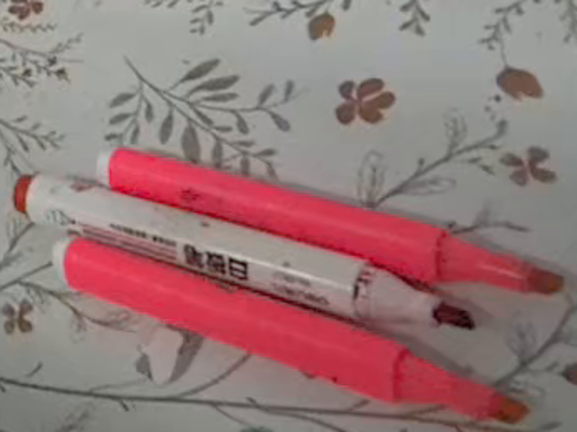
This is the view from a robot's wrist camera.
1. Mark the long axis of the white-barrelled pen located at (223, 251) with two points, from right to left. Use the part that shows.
(473, 327) and (14, 188)
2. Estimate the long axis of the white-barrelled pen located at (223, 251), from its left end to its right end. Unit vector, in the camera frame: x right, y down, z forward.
x=0.92, y=0.20, z=-0.33
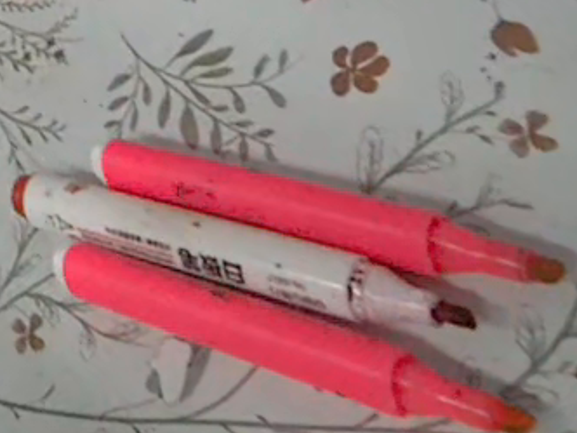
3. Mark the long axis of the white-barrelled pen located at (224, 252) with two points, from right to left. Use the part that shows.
(475, 322) and (13, 193)
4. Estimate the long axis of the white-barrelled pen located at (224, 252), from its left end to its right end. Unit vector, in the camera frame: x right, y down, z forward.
x=0.88, y=0.14, z=-0.45
